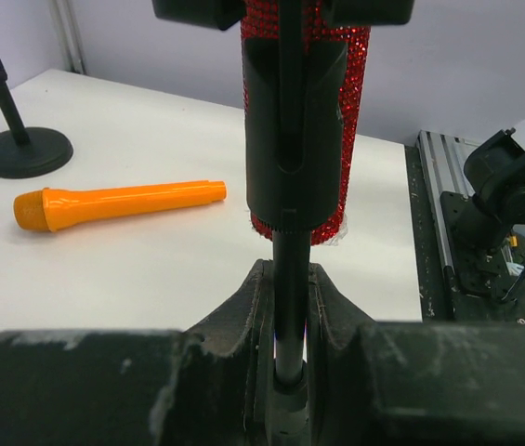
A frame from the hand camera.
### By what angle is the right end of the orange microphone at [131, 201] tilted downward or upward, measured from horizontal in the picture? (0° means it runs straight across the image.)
Upward by 7 deg.

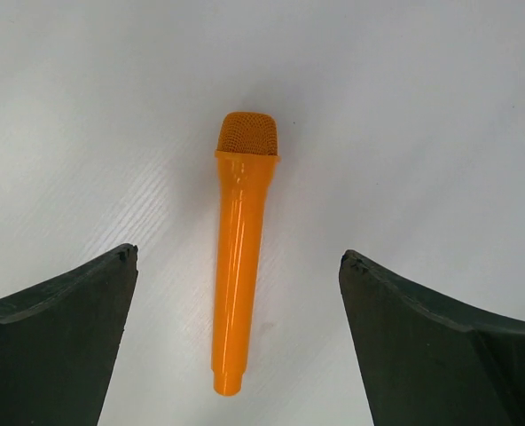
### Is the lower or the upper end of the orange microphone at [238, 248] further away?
The lower end.

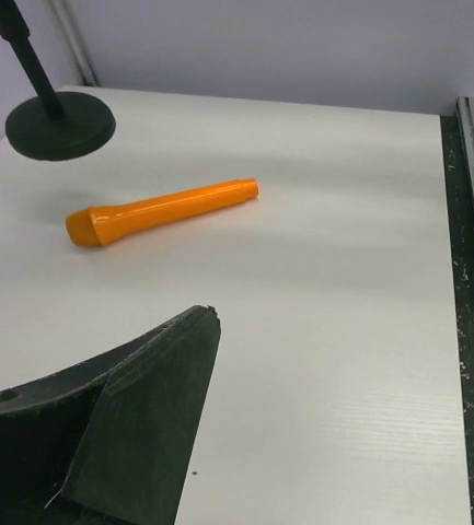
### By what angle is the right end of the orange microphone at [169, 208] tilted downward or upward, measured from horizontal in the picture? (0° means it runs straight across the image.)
Upward by 14 deg.

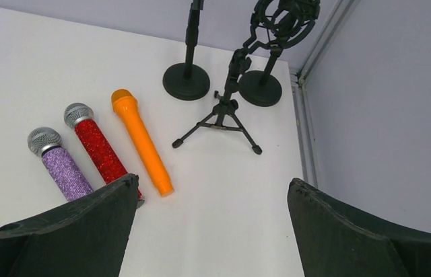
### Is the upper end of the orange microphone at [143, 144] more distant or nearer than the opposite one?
More distant.

